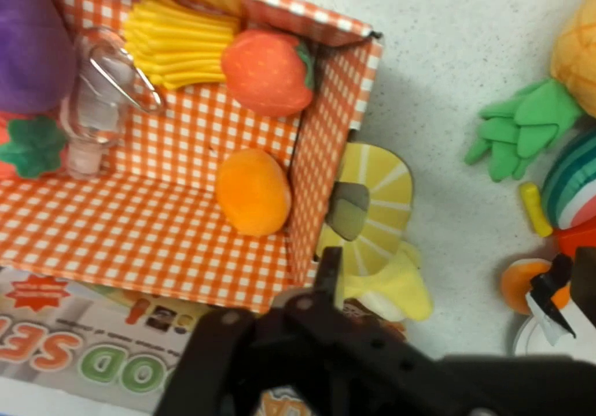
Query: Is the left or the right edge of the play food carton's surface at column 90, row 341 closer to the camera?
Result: left
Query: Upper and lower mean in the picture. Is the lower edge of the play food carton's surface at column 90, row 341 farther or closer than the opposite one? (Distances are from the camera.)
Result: closer
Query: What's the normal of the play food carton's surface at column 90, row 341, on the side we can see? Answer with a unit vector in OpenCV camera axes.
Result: (0.44, -0.75, -0.50)
